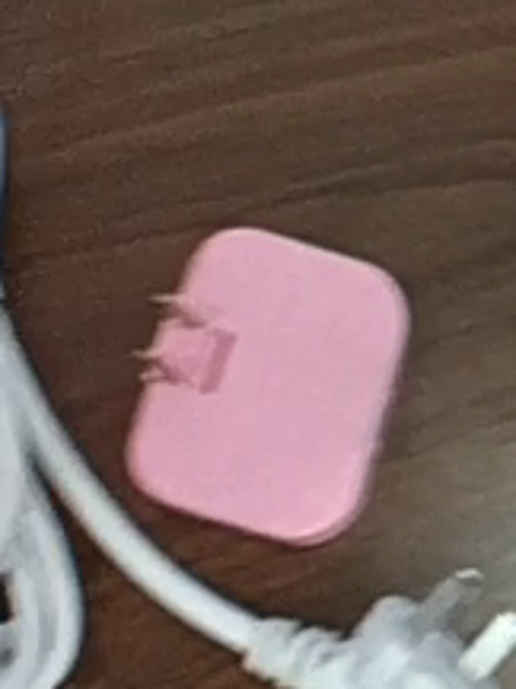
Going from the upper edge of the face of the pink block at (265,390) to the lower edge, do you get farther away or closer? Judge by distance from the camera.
Closer
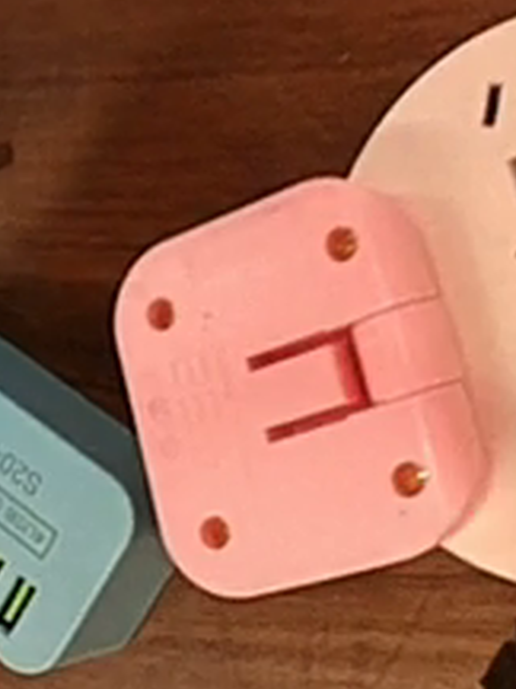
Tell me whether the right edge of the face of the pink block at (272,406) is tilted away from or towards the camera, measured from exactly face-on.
Towards
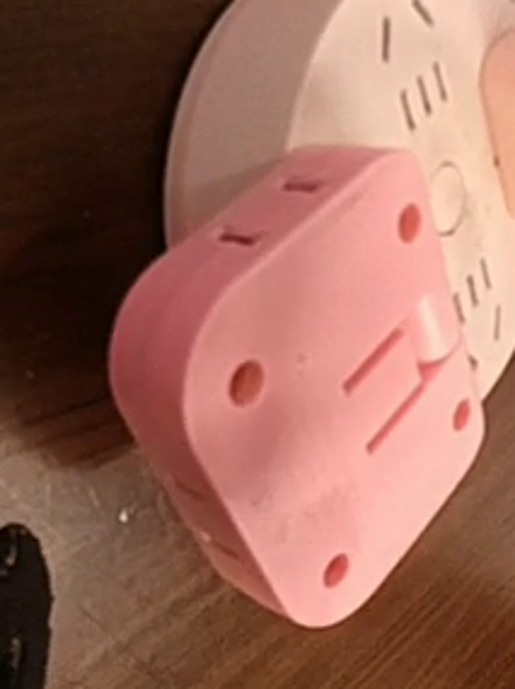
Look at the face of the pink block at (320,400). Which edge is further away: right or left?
Right
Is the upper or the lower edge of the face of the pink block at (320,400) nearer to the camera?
Upper
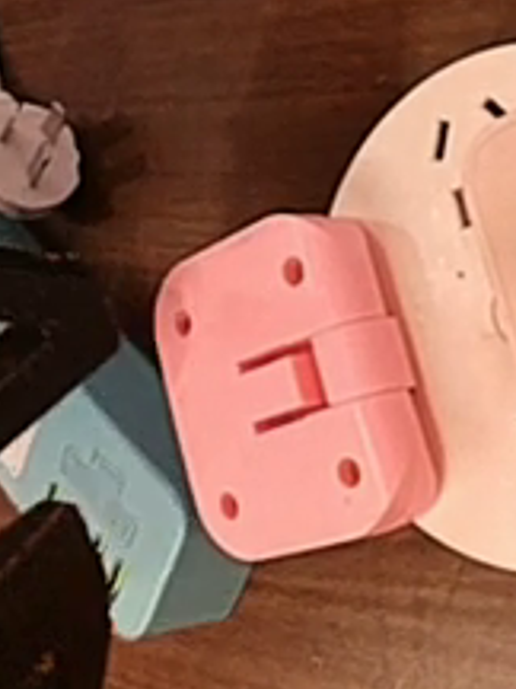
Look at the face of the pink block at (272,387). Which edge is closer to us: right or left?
Right
